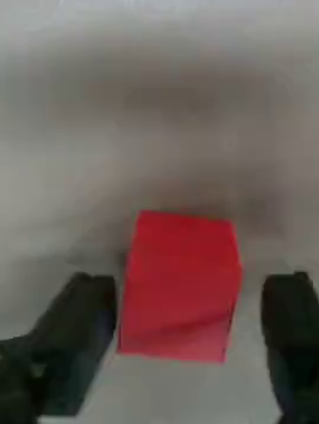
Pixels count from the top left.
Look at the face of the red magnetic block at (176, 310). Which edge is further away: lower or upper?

The lower edge.

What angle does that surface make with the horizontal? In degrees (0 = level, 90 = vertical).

1 deg.

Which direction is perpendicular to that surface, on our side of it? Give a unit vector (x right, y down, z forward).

[-0.03, 0.40, -0.91]

